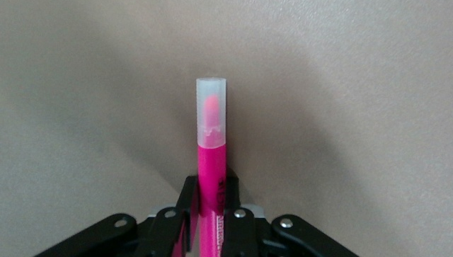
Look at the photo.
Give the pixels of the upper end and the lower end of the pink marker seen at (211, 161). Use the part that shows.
(210, 78) and (212, 256)
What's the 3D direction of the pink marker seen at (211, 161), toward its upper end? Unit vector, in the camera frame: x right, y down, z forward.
x=0.00, y=-0.95, z=-0.30
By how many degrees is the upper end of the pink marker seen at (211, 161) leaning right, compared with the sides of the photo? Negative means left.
-1
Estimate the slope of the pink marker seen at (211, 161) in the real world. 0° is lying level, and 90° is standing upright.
0°
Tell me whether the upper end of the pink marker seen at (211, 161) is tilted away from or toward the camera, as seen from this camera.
Toward
